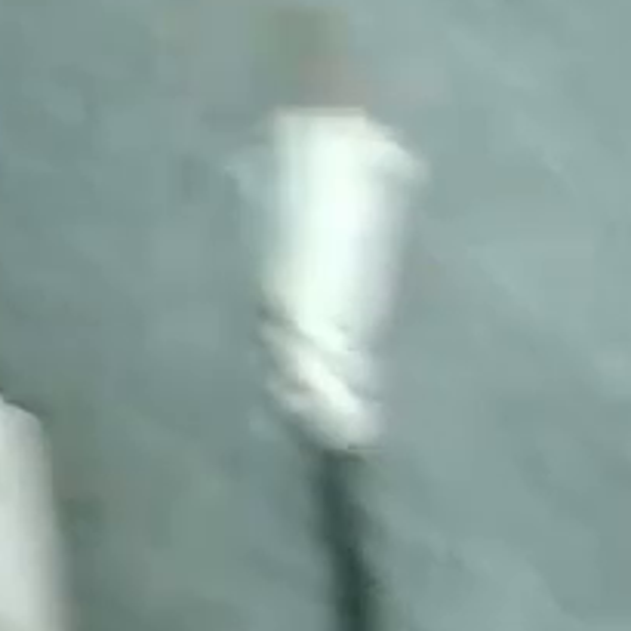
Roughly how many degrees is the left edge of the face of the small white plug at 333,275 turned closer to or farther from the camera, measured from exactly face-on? 29° closer to the camera
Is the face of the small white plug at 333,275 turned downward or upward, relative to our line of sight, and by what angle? 9° upward
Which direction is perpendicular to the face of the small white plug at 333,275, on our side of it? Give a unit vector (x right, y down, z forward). [0.47, -0.11, -0.88]
